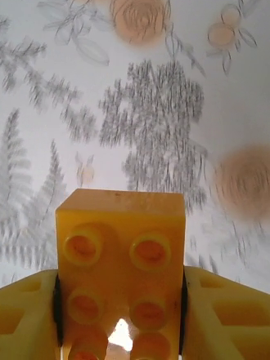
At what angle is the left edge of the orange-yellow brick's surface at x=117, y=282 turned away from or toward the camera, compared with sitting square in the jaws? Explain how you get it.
Normal (right, down, forward): [-0.06, 0.17, -0.98]
Line between the fingertips: [1.00, -0.02, 0.06]
Result: Away by 7°.

